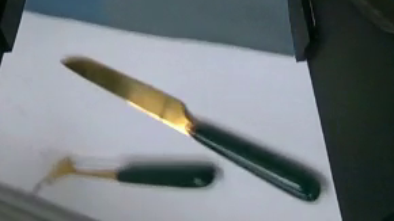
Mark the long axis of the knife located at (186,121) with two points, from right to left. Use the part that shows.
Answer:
(319,194) and (66,53)
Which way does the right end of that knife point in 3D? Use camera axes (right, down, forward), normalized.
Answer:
[0.83, 0.42, -0.36]
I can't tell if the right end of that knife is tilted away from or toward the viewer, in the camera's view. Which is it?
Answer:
Toward the viewer.
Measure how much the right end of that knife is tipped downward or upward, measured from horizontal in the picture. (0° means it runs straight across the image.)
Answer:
Downward by 29 degrees.
